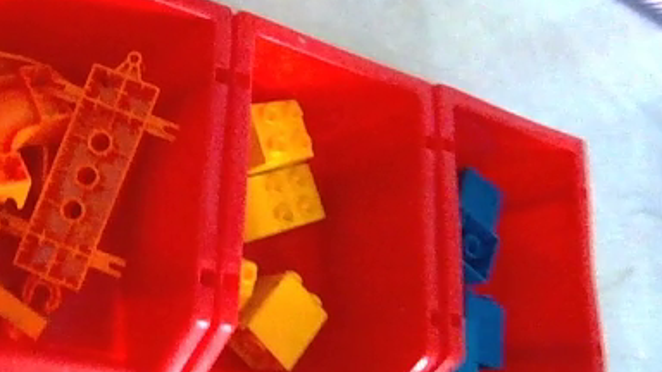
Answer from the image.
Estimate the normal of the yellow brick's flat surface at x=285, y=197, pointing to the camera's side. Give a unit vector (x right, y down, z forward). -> (0.63, -0.21, -0.75)
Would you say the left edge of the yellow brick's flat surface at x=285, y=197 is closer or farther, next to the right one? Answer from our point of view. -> Closer.
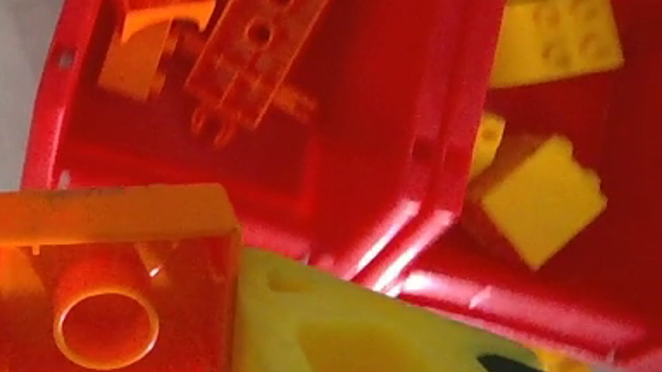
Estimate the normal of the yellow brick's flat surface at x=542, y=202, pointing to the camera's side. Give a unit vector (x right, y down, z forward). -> (0.36, 0.11, -0.93)
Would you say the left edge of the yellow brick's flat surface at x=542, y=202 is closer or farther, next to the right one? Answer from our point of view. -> Closer.
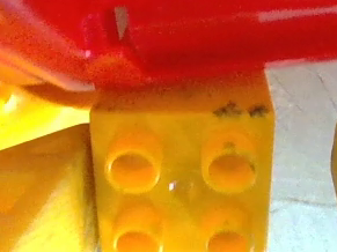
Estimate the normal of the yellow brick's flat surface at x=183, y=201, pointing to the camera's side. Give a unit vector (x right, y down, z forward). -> (-0.04, 0.52, -0.86)
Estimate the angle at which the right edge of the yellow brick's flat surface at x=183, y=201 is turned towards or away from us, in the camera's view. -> 1° towards.
